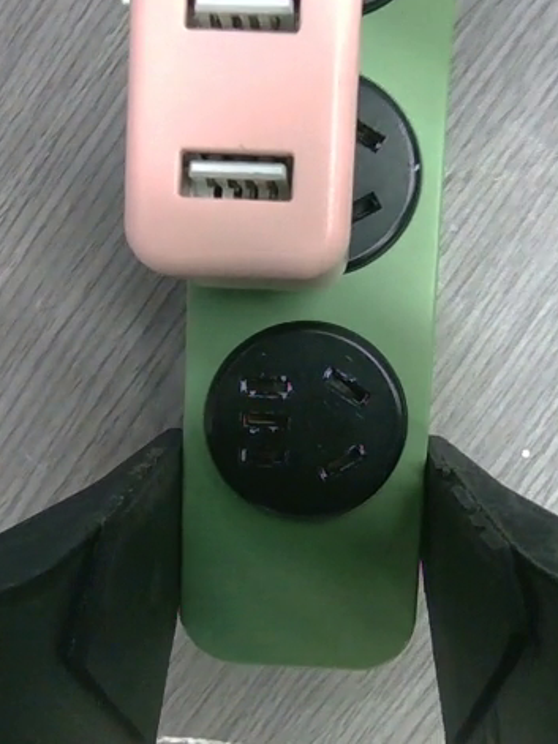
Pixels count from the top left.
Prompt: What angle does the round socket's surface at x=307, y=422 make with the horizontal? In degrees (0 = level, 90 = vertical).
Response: 0°.

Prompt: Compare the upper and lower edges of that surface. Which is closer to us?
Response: Upper.

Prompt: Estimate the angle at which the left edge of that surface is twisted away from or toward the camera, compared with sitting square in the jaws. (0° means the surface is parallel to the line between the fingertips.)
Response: 1° toward.

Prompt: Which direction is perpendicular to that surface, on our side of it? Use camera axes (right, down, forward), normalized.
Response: (-0.02, 0.10, -0.99)

